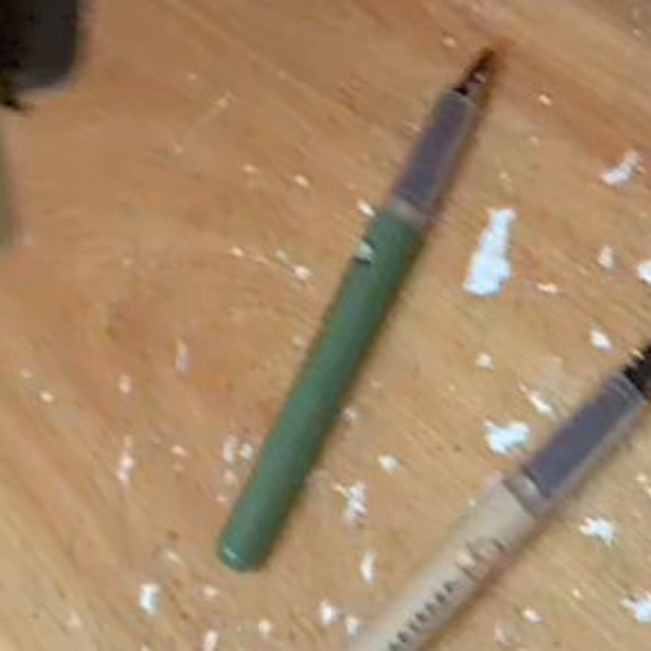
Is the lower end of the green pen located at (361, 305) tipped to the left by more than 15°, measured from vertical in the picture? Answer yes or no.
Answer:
yes
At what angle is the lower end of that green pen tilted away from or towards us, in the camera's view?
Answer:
8° towards
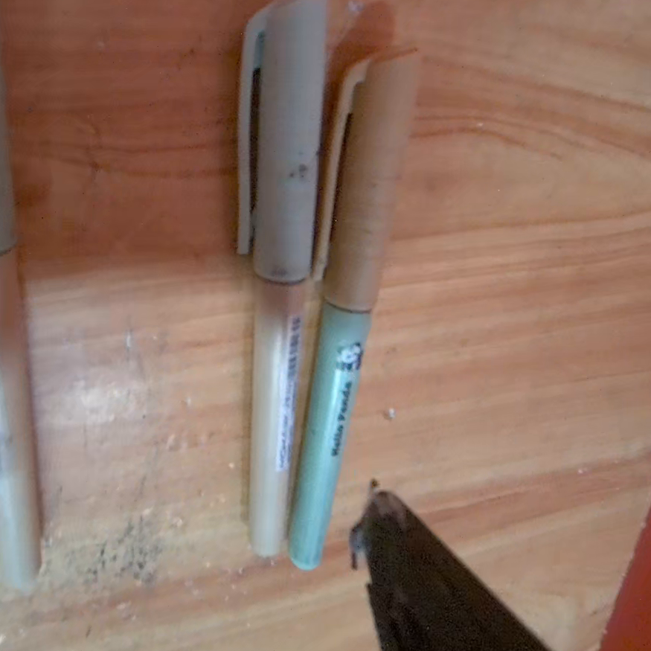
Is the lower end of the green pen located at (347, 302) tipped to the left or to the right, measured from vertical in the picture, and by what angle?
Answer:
10° left
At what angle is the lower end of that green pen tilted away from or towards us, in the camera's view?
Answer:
26° away
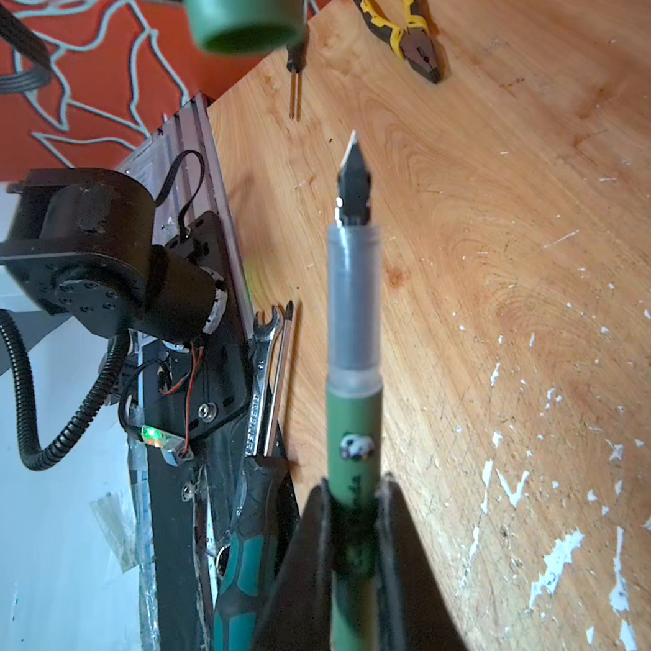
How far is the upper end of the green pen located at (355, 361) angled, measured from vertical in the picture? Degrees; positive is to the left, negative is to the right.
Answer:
0
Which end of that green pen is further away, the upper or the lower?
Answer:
lower
